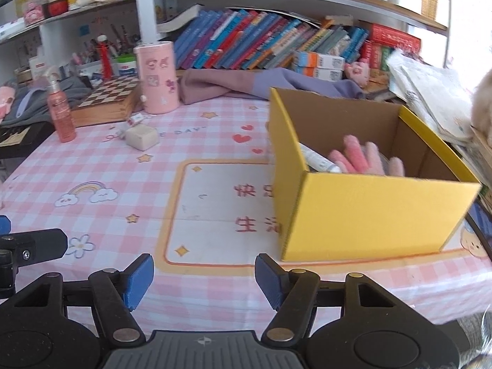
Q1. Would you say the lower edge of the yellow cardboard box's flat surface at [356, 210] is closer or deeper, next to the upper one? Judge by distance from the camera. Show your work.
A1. Normal (right, down, forward): [0.02, 0.63, -0.78]
Result: deeper

